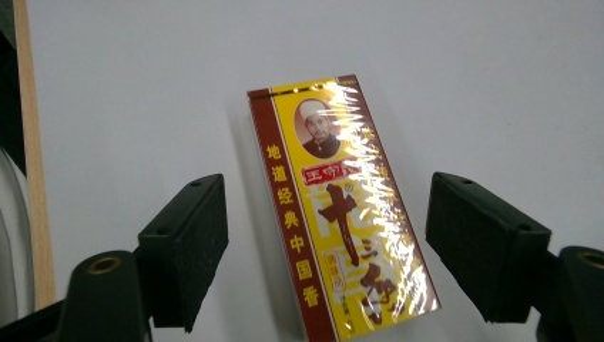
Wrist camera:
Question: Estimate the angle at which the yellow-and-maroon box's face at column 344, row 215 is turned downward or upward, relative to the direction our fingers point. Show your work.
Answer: Normal (right, down, forward): x=0.11, y=-0.33, z=-0.94
Fingers: x=-0.01, y=-0.31, z=0.95
Result: Up by 38 deg

